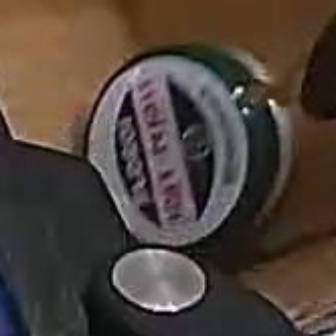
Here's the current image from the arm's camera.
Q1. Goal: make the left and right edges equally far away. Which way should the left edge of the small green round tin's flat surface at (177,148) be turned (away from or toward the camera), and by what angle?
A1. turn it 46 degrees toward the camera

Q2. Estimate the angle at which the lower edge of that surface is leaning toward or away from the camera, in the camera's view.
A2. 0 degrees

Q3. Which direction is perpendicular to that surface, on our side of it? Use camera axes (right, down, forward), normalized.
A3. (-0.72, 0.01, -0.69)

